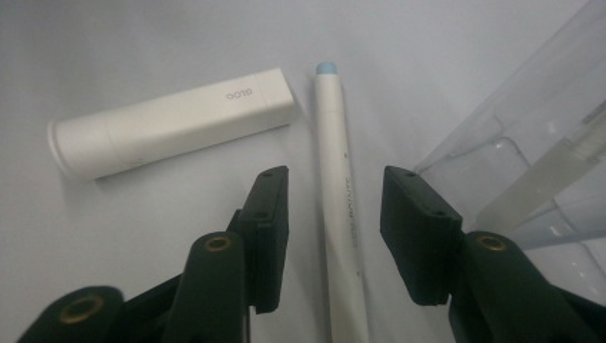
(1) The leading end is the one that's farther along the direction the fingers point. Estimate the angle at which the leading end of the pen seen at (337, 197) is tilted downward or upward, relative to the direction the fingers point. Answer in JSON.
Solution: {"direction": "up", "degrees": 51}
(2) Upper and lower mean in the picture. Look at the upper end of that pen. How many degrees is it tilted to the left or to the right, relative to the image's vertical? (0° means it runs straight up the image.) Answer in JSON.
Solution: {"direction": "left", "degrees": 5}
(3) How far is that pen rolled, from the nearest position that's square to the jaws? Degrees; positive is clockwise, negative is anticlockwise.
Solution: -3
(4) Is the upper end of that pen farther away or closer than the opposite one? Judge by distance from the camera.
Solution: Farther away.
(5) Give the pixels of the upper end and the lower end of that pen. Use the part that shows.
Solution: (325, 63) and (349, 342)
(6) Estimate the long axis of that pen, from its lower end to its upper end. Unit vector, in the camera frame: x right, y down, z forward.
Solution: (-0.04, -0.93, 0.35)
